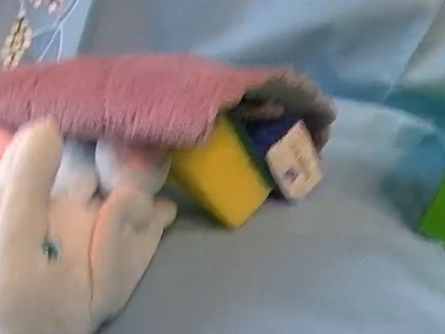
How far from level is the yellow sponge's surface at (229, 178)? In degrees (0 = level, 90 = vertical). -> 88°.
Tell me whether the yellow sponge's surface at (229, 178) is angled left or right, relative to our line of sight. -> Right.
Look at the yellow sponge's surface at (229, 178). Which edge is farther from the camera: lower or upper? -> Lower.
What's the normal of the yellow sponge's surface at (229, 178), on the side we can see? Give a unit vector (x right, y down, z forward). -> x=0.55, y=0.40, z=-0.73
